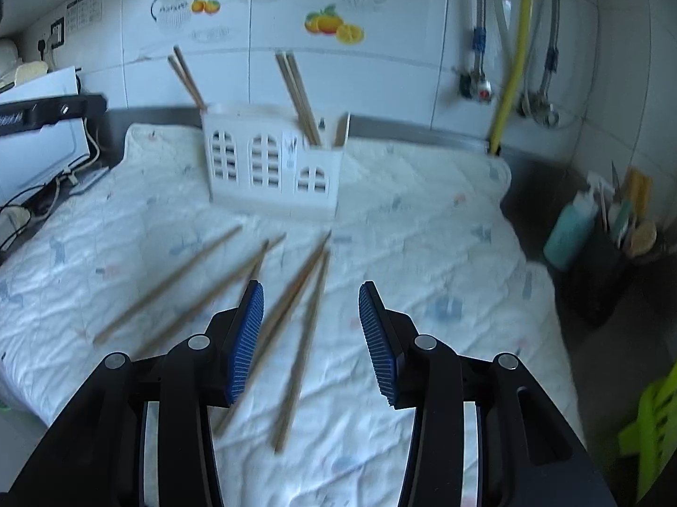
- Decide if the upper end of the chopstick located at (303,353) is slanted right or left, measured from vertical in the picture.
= Right
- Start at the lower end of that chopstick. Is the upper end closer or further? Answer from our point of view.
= Further
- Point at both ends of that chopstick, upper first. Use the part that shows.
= (328,250) and (276,452)
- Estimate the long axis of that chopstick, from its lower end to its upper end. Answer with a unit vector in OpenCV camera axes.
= [0.12, -0.65, 0.75]
